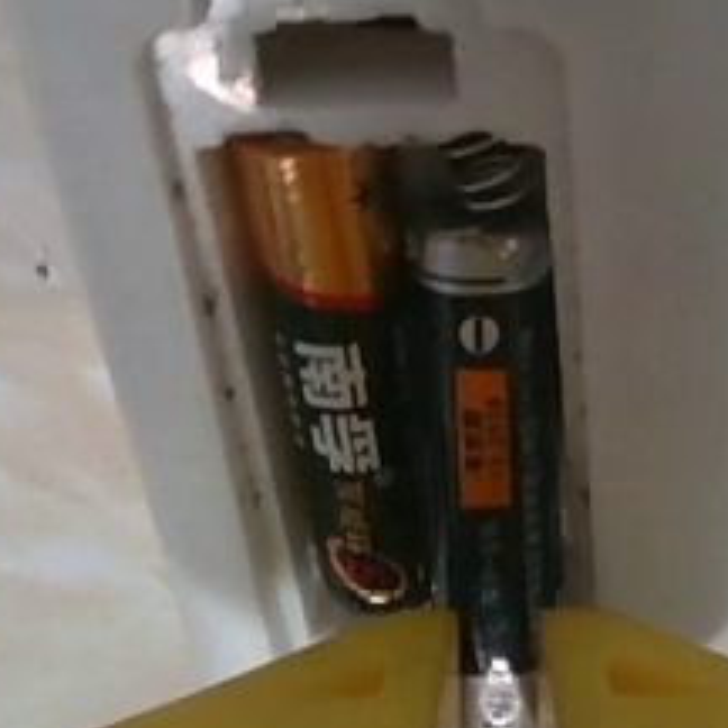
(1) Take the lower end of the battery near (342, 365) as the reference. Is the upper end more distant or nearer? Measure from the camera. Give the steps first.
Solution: Ends: upper (302, 127); lower (383, 613)
Axis, lower to upper (right, down, forward): x=-0.13, y=-0.79, z=-0.60
Result: nearer
